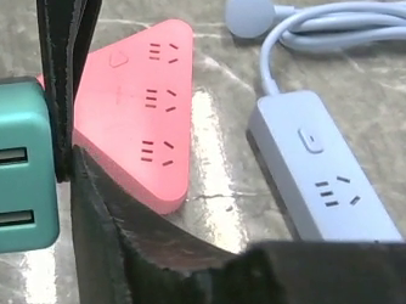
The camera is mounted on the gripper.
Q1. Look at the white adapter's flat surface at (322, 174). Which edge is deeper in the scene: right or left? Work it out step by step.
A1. Normal (right, down, forward): (0.19, -0.45, -0.87)
Result: right

